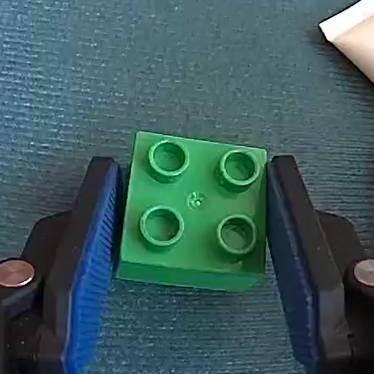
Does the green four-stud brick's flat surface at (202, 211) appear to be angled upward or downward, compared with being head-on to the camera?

Upward

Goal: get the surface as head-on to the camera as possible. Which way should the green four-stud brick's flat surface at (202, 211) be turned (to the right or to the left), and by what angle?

Turn it 9 degrees to the left

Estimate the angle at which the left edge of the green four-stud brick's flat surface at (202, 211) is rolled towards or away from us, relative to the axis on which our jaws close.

6 degrees towards us

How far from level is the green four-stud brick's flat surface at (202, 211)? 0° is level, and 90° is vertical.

7 degrees

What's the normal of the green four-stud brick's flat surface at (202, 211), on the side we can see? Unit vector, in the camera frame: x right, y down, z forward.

[0.12, -0.30, -0.95]

